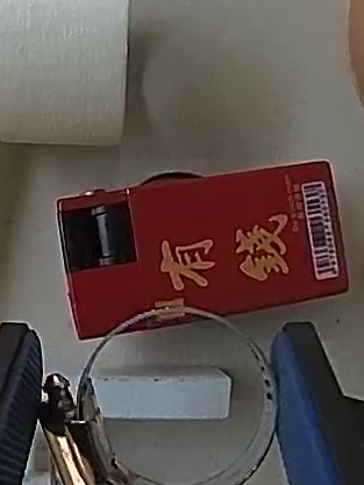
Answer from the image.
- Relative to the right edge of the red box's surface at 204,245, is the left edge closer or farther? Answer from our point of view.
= Closer
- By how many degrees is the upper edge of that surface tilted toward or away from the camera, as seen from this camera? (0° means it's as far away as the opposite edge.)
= Away by 2 degrees
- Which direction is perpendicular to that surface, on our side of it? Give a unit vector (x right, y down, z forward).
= [0.18, -0.03, -0.98]
